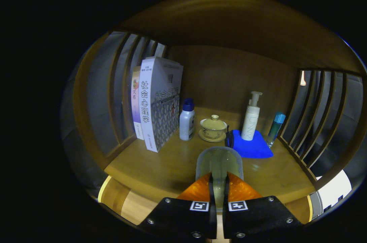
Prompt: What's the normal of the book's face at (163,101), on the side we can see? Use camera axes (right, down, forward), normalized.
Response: (0.94, 0.16, -0.30)

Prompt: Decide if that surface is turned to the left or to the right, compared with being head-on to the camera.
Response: Right

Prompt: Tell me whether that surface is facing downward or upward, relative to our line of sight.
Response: Down

